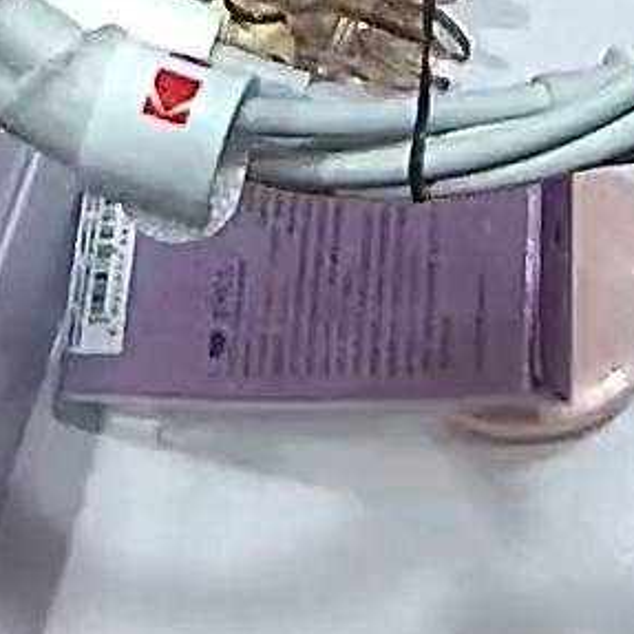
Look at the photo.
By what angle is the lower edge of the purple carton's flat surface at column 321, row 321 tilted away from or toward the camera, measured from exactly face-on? toward the camera by 11 deg
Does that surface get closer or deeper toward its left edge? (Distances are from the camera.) deeper
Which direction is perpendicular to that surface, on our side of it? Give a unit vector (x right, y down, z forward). x=-0.55, y=-0.17, z=-0.82
